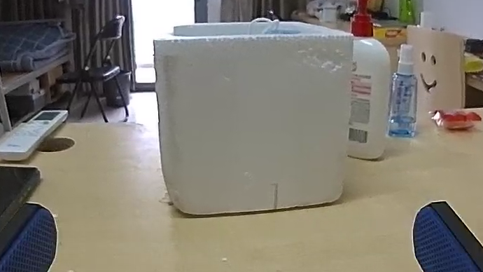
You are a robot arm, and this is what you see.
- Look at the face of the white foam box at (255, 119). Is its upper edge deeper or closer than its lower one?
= Closer
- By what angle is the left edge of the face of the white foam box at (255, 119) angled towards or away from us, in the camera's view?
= Towards us by 6 deg
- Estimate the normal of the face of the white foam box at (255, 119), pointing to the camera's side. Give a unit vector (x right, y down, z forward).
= x=0.07, y=0.33, z=-0.94
